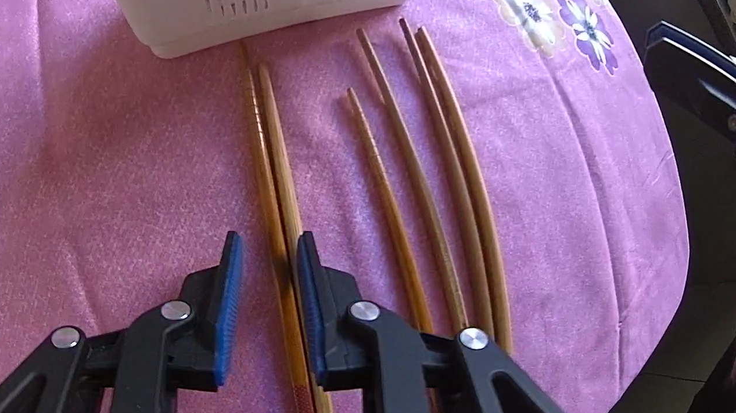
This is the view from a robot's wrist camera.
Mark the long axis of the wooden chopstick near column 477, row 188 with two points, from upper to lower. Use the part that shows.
column 419, row 28 and column 505, row 354
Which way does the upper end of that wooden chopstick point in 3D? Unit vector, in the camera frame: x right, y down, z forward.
(-0.26, -0.96, 0.00)
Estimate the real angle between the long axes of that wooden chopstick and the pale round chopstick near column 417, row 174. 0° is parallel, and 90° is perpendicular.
4 degrees
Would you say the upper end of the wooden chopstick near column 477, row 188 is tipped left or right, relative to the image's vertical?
Left
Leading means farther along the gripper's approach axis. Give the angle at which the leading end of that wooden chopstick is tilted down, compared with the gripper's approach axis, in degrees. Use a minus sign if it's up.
-62
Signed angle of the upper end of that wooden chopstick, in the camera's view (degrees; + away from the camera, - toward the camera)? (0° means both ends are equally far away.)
-3
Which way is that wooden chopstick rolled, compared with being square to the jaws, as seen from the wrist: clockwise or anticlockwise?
Anticlockwise
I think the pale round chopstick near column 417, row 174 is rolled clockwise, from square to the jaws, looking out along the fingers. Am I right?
No
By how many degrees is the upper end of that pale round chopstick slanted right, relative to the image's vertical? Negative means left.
-19
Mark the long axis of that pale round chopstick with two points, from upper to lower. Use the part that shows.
column 358, row 30 and column 458, row 324
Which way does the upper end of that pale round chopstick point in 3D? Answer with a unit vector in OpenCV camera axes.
(-0.32, -0.95, -0.03)
